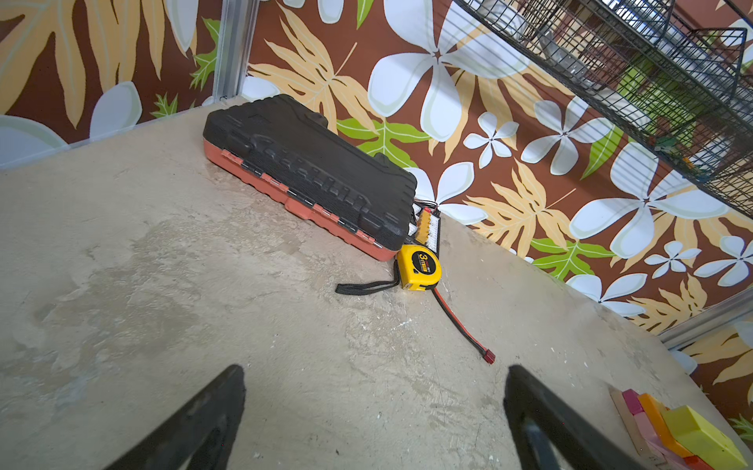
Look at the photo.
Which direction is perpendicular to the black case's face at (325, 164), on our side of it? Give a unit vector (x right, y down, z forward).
[0.46, -0.70, -0.55]
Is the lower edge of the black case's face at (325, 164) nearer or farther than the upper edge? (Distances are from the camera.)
nearer
